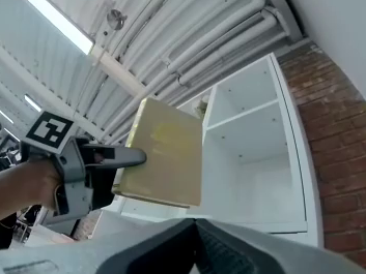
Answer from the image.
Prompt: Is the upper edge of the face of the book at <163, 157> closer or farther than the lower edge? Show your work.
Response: Normal (right, down, forward): [0.50, -0.41, -0.76]
Result: farther

